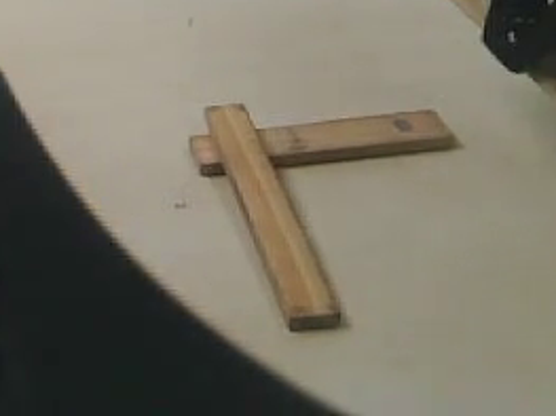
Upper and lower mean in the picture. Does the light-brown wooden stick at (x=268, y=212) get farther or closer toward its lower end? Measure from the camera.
closer

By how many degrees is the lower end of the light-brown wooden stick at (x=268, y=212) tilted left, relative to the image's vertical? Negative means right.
-23

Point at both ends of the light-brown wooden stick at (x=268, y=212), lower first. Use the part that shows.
(x=318, y=331) and (x=222, y=103)

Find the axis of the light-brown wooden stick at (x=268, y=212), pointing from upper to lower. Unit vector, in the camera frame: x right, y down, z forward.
[0.27, 0.69, -0.68]

